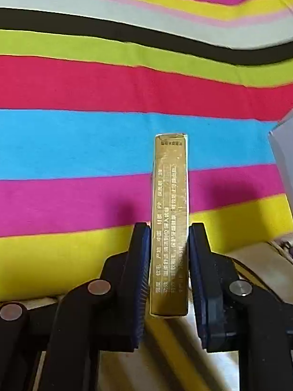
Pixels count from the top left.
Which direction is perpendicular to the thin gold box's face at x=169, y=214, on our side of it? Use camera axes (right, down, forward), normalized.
x=-0.15, y=-0.31, z=-0.94

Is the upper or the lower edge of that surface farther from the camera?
the upper edge

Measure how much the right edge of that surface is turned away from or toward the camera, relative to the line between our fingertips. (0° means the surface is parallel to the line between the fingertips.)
toward the camera by 6 degrees

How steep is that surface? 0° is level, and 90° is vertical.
33 degrees

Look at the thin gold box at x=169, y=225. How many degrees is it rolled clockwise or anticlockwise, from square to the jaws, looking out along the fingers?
clockwise by 2 degrees

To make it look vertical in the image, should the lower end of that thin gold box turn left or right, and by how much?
turn it right by 1 degree

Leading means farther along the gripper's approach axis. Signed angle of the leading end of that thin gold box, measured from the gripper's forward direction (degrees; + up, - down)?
48

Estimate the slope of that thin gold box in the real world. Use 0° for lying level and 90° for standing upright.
7 degrees

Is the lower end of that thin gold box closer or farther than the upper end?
closer

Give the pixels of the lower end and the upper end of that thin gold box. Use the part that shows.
x=167, y=316 and x=171, y=133

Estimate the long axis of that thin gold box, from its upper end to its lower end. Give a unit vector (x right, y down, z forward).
x=-0.05, y=0.95, z=-0.32

